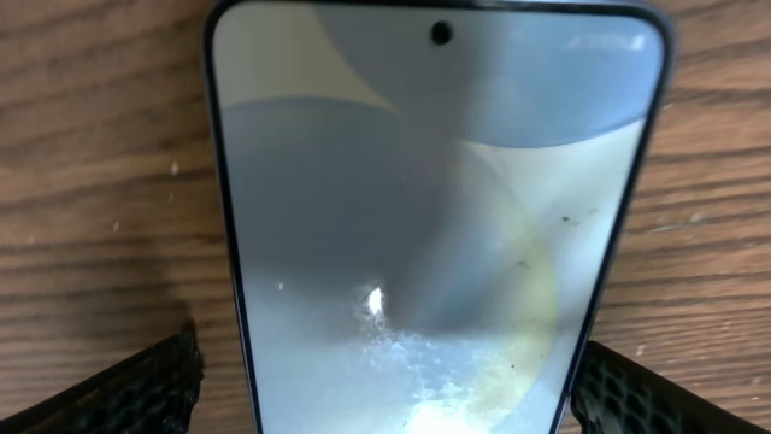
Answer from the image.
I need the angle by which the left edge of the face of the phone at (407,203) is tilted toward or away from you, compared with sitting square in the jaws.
Toward by 1°
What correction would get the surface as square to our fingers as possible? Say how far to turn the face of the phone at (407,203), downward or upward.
Turn it down by 3°
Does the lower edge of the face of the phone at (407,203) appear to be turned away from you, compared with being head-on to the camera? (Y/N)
Y
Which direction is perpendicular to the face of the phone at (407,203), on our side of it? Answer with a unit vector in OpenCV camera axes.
x=0.01, y=0.40, z=-0.92
